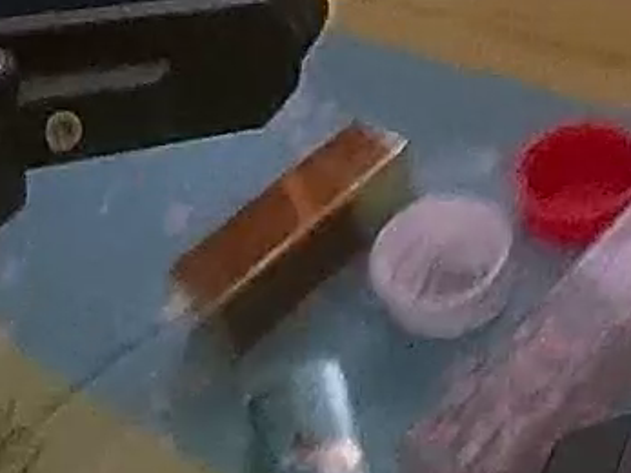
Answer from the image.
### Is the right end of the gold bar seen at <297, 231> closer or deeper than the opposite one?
Deeper.

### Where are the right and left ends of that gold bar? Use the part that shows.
<399, 136> and <198, 327>

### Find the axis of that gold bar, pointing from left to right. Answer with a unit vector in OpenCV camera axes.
[0.72, -0.65, 0.25]

